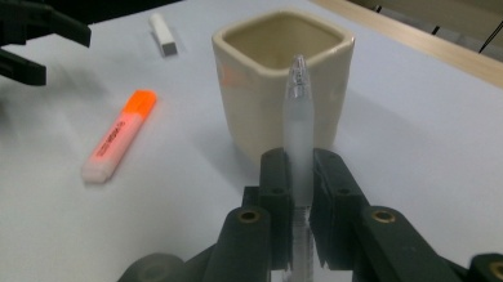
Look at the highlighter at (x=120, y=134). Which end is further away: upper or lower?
The upper end
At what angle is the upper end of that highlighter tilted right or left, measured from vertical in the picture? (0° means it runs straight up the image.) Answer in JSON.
{"direction": "right", "degrees": 34}
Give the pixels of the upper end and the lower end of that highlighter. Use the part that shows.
(x=149, y=90) and (x=88, y=182)
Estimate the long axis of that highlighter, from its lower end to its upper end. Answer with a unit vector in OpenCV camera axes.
[0.16, -0.72, 0.68]
